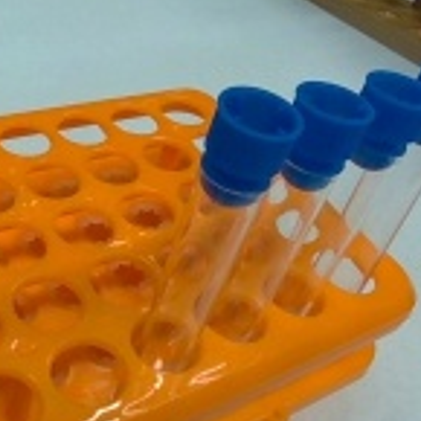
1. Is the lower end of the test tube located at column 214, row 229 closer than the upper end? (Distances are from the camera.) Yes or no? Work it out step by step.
Ends: lower column 157, row 368; upper column 270, row 93
Axis, upper to lower (right, down, forward): [-0.28, 0.71, 0.65]
Result: no
